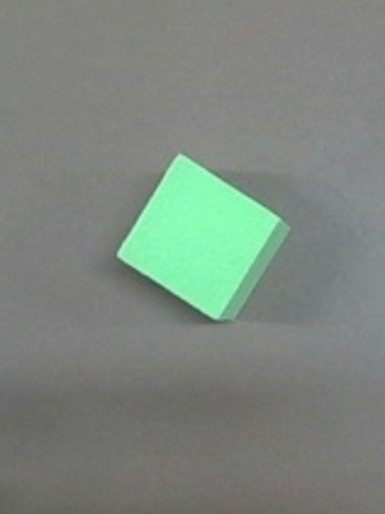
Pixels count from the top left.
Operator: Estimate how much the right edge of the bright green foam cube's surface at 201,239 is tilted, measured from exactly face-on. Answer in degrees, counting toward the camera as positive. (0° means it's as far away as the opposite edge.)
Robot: 9
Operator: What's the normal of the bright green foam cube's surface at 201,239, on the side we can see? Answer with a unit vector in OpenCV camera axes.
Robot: (-0.17, -0.01, -0.99)
